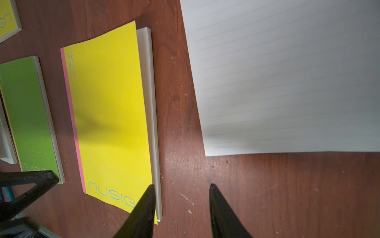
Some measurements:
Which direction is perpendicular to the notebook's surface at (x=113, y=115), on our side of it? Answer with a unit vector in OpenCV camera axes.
x=-0.34, y=0.19, z=-0.92
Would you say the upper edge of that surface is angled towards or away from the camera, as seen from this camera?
towards
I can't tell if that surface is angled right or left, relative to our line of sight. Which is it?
left
